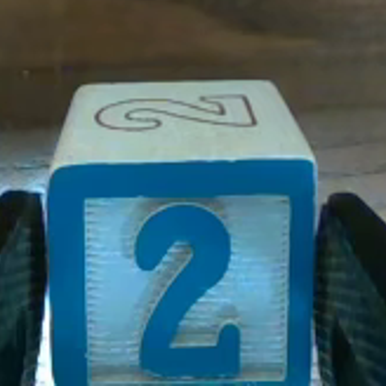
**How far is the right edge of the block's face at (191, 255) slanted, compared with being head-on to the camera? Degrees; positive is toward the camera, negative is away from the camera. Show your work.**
Normal (right, down, forward): (0.06, 0.36, -0.93)
Result: -4

